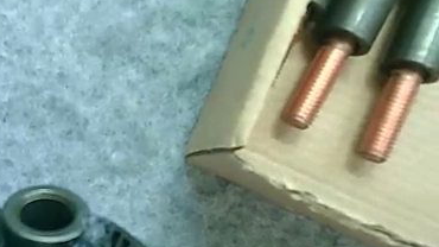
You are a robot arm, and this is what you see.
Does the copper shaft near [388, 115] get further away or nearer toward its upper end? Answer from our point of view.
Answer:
further away
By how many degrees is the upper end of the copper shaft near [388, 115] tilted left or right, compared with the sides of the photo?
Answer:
24° right
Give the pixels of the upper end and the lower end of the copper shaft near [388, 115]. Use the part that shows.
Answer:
[409, 69] and [369, 160]
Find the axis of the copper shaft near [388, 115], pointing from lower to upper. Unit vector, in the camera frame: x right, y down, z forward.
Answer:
[0.39, -0.91, 0.13]
